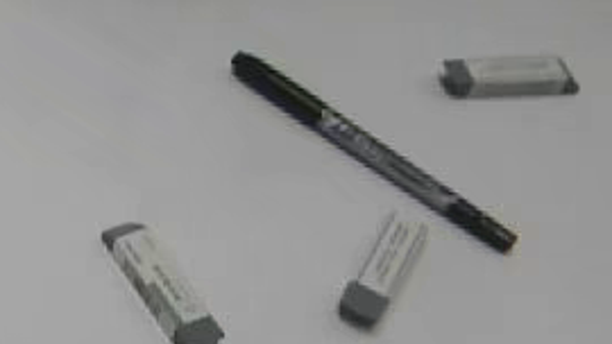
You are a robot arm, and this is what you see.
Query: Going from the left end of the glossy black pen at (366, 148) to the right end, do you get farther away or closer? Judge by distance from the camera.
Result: Closer
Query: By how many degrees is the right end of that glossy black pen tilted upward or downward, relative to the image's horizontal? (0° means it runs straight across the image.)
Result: Down by 34 degrees
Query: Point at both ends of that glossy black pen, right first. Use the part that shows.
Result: (511, 247) and (233, 57)
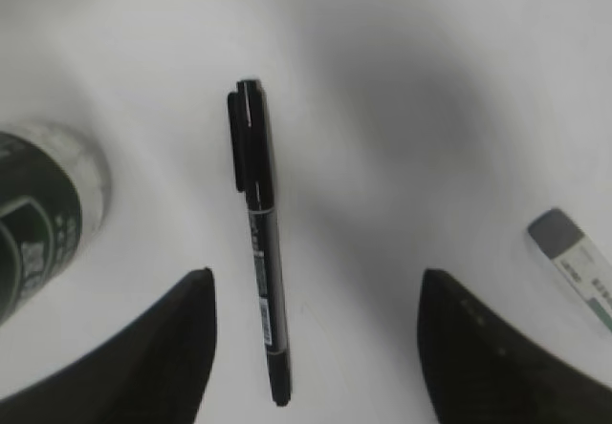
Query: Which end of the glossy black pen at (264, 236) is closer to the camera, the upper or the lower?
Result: Upper
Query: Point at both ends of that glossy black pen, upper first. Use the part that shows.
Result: (244, 80) and (284, 405)
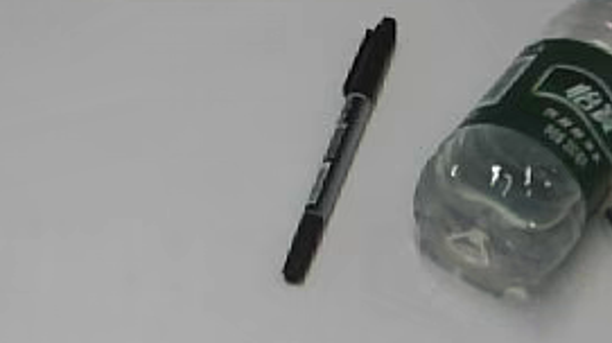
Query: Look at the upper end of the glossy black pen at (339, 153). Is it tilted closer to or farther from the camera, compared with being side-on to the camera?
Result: Farther
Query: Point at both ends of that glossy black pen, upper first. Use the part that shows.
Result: (388, 18) and (291, 283)
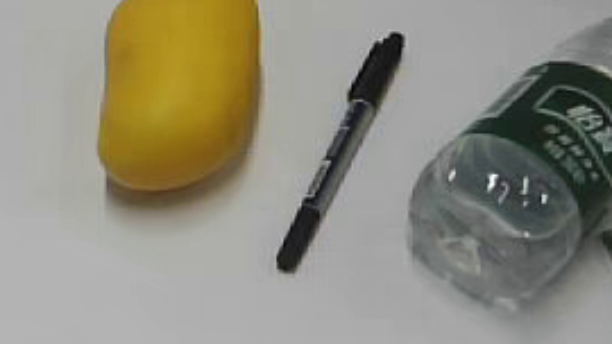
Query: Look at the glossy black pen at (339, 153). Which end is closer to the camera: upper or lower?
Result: Lower
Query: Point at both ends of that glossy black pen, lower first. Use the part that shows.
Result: (282, 270) and (397, 32)
